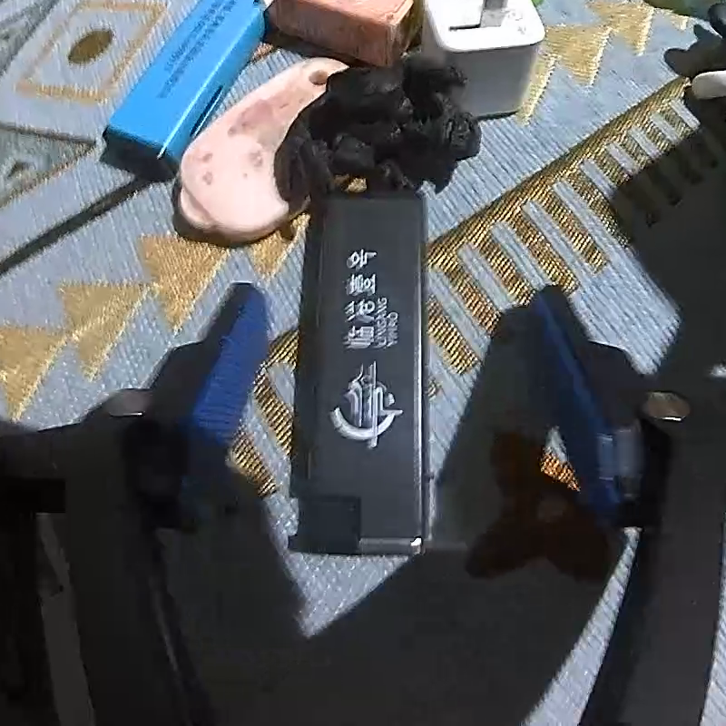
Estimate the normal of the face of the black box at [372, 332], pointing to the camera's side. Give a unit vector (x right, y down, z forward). x=-0.04, y=-0.16, z=-0.99
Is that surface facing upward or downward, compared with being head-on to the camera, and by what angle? 12 degrees up
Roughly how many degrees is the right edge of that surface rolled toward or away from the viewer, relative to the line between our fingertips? 0 degrees
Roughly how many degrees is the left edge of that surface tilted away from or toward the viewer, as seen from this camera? 2 degrees away
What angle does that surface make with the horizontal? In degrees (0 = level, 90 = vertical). 2 degrees
